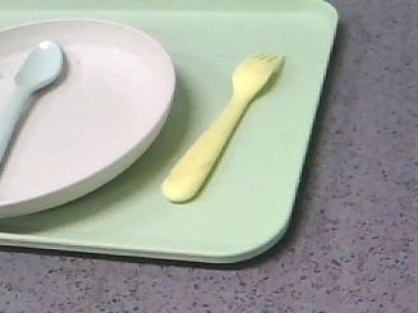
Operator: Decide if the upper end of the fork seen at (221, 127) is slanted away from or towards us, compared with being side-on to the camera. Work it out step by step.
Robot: Ends: upper (271, 47); lower (173, 202)
Axis, lower to upper (right, down, forward): x=0.39, y=-0.61, z=0.69
Result: Away.
